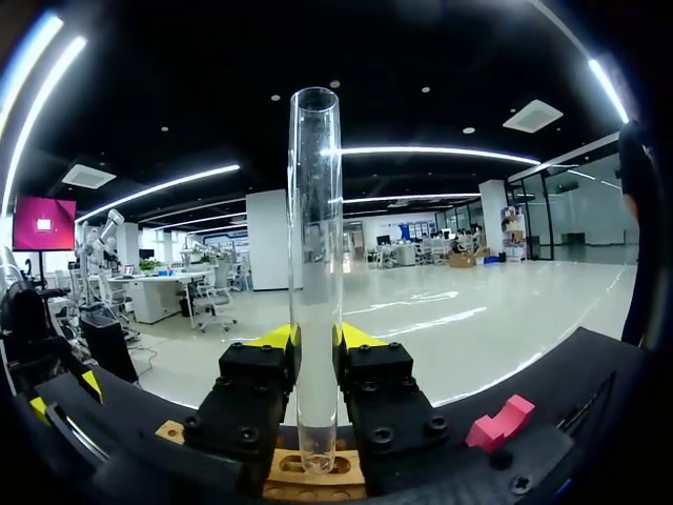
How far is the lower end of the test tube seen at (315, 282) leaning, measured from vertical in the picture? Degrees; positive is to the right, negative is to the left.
0
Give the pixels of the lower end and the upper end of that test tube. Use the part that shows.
(317, 473) and (317, 87)
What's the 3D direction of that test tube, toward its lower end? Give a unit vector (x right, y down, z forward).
x=0.00, y=1.00, z=-0.03
